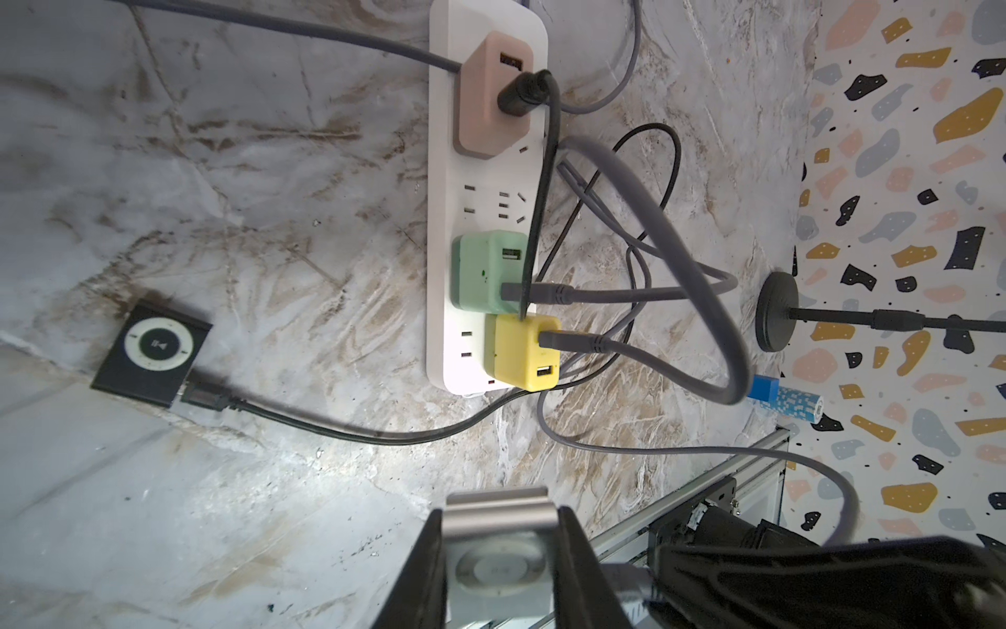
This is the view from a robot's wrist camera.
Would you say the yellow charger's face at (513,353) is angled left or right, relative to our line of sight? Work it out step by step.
Normal (right, down, forward): [-0.76, 0.03, -0.65]
Result: Left
